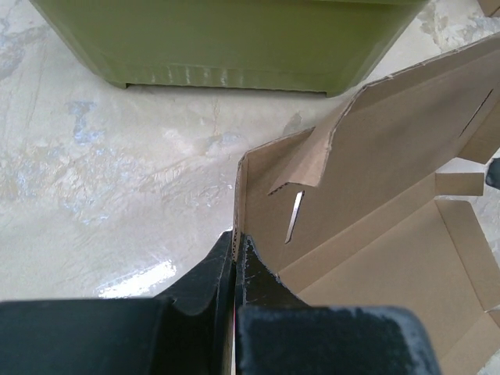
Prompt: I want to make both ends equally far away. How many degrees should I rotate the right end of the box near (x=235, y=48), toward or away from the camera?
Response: Turn it 4 degrees away from the camera

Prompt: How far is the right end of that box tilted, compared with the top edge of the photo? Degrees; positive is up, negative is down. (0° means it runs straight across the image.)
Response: -2

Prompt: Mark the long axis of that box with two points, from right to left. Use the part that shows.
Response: (x=414, y=54) and (x=42, y=43)

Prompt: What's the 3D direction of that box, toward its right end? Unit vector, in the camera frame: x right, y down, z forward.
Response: (1.00, 0.02, 0.00)

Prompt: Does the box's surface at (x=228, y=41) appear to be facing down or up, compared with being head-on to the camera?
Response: Down

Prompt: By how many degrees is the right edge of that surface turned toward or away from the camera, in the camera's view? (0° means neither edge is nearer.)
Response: 5 degrees toward

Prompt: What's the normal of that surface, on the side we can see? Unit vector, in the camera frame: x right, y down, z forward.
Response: (-0.02, 0.98, -0.19)

